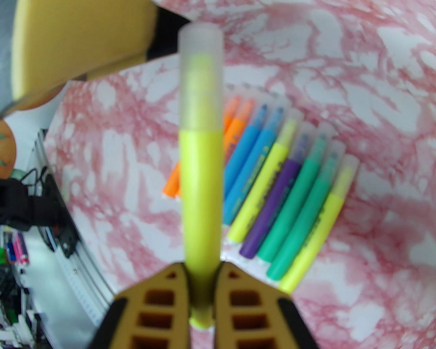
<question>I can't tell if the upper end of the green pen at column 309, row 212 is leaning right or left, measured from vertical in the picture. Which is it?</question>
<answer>right</answer>
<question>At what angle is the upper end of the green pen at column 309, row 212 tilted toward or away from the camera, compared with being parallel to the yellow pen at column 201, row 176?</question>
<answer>away from the camera by 21°</answer>
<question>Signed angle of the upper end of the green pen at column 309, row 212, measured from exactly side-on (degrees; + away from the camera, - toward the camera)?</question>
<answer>0</answer>
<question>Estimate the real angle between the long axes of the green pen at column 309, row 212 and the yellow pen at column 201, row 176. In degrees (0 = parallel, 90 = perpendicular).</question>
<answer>28°</answer>
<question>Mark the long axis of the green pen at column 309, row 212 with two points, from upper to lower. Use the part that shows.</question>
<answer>column 339, row 141 and column 270, row 279</answer>
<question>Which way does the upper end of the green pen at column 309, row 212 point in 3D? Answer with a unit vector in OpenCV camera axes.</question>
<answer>x=0.44, y=-0.89, z=-0.04</answer>
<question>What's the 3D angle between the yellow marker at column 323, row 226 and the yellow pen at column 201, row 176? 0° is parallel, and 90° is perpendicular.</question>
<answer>28°</answer>
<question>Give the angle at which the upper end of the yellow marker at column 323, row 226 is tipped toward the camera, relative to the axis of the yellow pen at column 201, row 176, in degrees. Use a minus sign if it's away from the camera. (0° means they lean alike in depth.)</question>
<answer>-22</answer>
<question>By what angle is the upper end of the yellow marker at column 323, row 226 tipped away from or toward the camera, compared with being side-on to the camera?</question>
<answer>toward the camera by 2°</answer>
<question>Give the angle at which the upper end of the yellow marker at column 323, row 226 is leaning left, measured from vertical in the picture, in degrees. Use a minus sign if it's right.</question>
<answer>-28</answer>
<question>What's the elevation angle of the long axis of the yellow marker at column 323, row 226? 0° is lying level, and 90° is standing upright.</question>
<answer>3°</answer>
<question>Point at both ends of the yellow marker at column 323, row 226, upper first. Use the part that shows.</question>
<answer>column 354, row 156 and column 282, row 291</answer>
